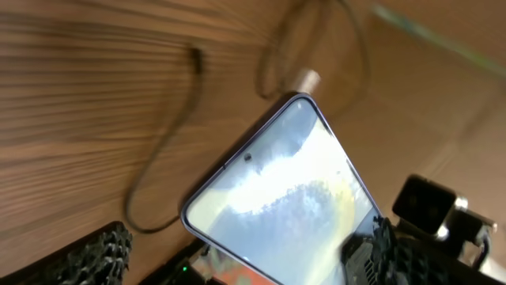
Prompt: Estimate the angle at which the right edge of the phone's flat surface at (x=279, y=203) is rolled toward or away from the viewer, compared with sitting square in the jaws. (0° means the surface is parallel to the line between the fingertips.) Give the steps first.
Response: Normal (right, down, forward): (0.43, 0.37, -0.82)
Line between the fingertips: (1.00, 0.01, 0.00)
Result: away by 26°

